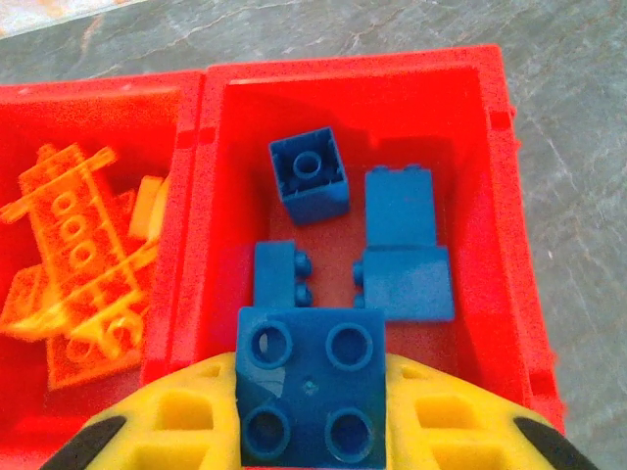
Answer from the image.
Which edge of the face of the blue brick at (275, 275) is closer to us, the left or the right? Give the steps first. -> Normal (right, down, forward): x=-0.11, y=-0.29, z=-0.95
Result: Right.
